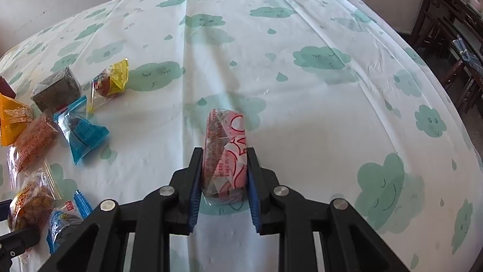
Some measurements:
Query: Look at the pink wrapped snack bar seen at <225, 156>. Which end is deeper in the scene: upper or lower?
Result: Upper
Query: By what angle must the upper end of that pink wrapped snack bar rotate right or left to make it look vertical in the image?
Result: Turn it left by 2°
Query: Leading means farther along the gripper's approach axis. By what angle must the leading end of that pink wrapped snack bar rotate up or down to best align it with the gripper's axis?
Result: Turn it down by 43°
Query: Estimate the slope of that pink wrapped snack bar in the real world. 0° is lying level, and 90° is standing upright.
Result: 7°
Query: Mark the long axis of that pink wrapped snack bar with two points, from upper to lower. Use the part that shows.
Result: <226, 109> and <223, 203>
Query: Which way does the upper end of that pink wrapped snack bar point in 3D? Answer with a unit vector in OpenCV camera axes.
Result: [-0.01, -0.92, 0.38]
